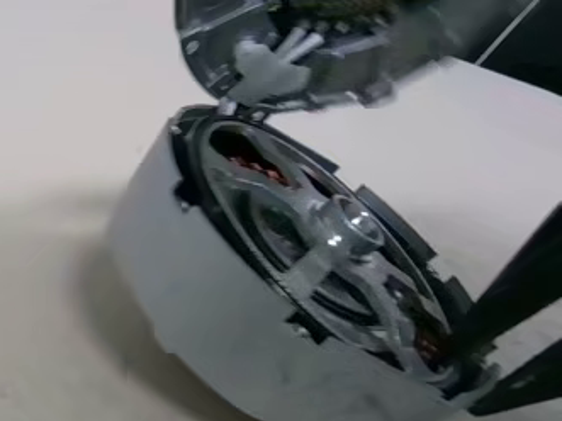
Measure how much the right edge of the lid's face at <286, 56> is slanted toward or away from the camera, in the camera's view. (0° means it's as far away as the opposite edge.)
Toward by 2 deg.
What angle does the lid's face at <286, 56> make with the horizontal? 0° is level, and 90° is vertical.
70 deg.
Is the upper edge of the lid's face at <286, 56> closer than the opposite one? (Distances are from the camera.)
Yes.
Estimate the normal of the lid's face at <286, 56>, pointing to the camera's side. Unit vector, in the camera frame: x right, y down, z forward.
[-0.05, 0.65, -0.75]
